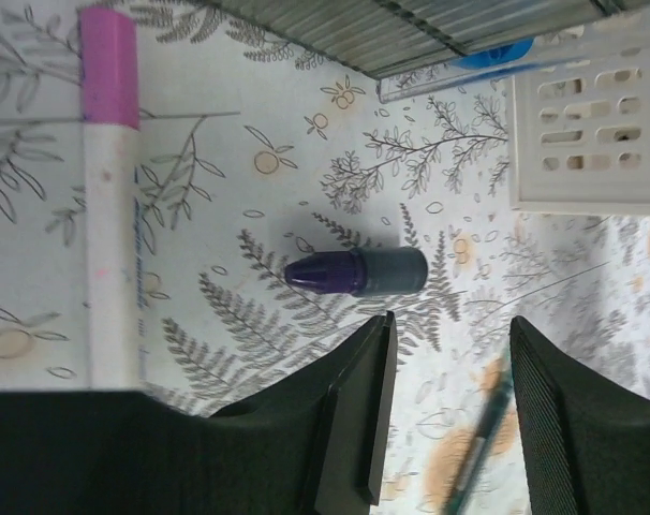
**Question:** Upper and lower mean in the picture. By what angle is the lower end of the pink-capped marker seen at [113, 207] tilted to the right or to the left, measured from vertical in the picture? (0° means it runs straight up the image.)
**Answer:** Right by 2 degrees.

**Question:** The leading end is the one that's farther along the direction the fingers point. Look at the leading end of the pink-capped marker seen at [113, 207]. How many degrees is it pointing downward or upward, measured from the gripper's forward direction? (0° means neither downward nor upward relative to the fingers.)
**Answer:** Up by 46 degrees.

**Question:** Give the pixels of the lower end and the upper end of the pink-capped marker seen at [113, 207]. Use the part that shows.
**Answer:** [119, 391] and [107, 8]

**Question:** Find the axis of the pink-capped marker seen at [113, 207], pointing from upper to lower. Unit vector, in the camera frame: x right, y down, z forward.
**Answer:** [-0.02, 0.99, 0.11]

